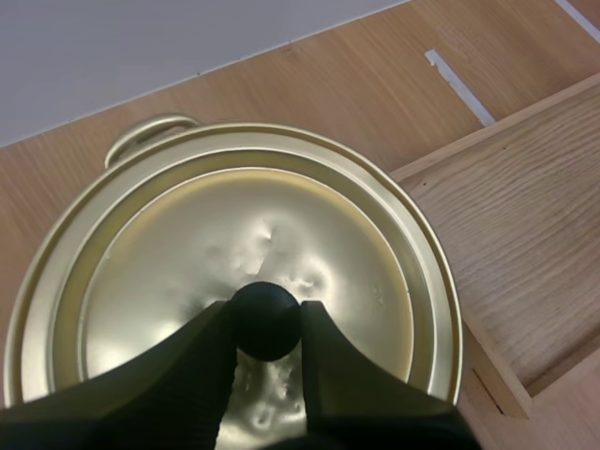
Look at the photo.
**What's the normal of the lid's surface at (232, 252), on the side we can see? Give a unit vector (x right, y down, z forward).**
x=0.16, y=-0.18, z=-0.97

